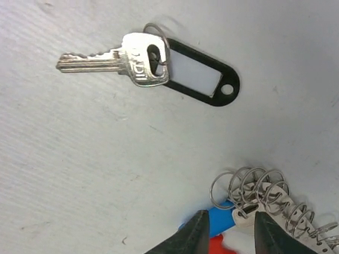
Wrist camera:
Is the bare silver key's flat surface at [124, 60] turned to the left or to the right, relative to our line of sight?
To the left
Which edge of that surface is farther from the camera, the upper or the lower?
The lower edge
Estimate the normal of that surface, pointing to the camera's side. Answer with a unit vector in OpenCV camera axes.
[-0.15, 0.52, -0.84]
